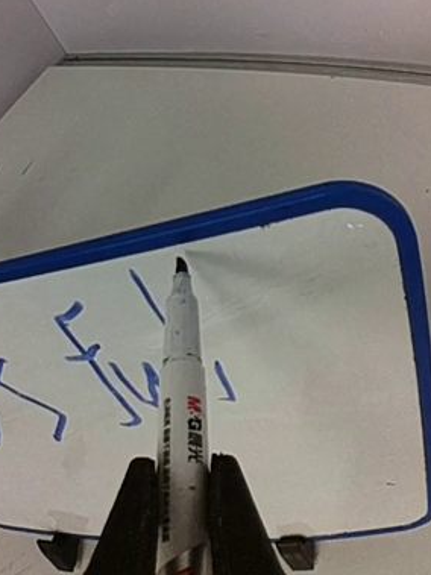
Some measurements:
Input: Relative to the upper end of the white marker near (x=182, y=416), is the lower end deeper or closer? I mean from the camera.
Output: closer
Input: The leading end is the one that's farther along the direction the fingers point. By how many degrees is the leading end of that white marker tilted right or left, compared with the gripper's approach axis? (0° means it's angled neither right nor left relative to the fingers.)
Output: 0 deg
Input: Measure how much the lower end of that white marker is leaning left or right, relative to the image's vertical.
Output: 0 deg
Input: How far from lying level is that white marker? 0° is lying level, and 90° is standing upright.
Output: 13 deg
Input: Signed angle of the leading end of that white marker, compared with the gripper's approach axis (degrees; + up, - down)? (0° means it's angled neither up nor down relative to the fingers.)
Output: 8
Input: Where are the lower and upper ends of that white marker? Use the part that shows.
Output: (x=183, y=574) and (x=181, y=258)
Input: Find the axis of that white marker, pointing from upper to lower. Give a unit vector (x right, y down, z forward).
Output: x=0.05, y=0.68, z=-0.73
